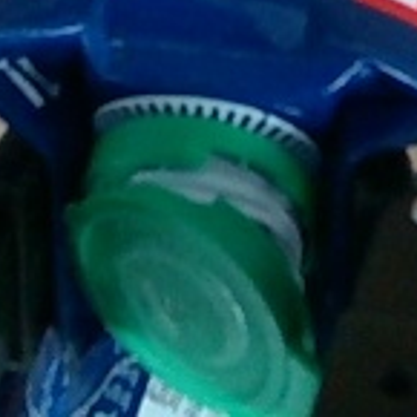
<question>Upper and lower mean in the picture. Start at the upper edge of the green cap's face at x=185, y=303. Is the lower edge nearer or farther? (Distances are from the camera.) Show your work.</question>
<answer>Normal (right, down, forward): x=-0.40, y=0.65, z=-0.65
Result: farther</answer>
